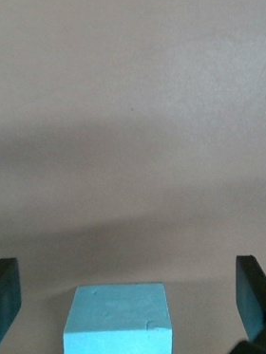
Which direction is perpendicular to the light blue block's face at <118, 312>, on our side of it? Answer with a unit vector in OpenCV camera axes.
(-0.02, -0.98, -0.18)
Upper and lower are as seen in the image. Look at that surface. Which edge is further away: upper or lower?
Upper.
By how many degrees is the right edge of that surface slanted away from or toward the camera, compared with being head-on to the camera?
5° toward.
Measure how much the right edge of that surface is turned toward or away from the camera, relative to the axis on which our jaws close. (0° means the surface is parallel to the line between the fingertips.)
0°.
